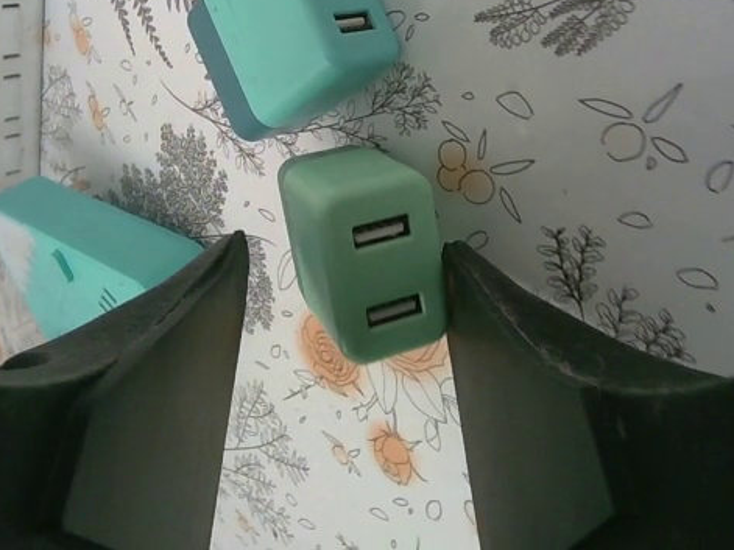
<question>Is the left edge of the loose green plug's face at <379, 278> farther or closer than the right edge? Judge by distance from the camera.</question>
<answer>closer</answer>
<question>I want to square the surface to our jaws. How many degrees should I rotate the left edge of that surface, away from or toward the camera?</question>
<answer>turn it 13° away from the camera</answer>
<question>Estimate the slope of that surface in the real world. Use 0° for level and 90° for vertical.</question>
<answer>58°</answer>
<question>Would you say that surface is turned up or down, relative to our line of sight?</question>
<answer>down</answer>
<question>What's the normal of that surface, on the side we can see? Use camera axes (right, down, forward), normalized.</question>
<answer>(0.24, 0.33, -0.91)</answer>
